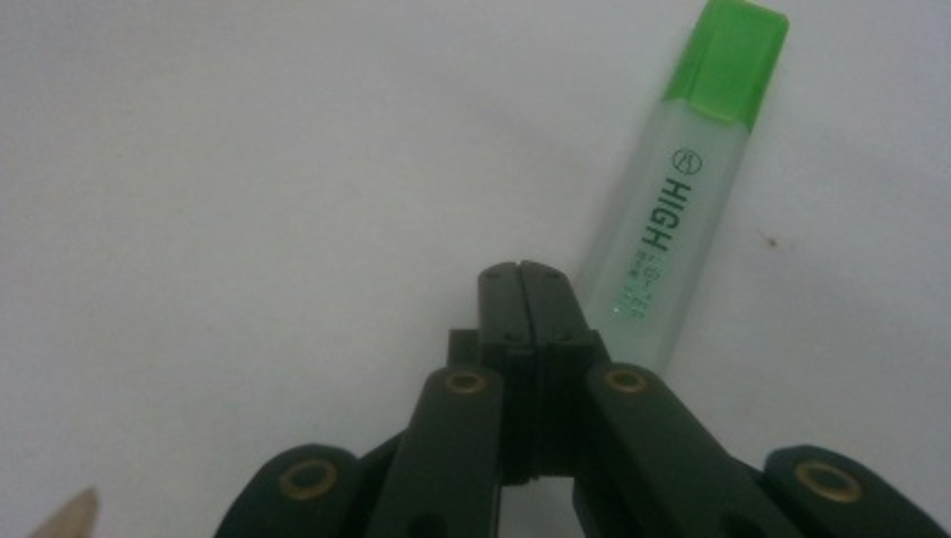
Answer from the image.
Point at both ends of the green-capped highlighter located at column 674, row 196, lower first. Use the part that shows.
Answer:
column 603, row 354 and column 758, row 4
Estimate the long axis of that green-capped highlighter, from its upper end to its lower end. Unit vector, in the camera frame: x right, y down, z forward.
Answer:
(-0.44, 0.89, -0.12)
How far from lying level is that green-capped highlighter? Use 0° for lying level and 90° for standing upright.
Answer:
8°
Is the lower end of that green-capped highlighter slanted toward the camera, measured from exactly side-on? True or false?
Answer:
true
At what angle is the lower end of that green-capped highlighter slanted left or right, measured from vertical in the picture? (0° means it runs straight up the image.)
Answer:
left by 24°
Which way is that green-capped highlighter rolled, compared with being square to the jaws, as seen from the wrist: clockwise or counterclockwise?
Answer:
clockwise
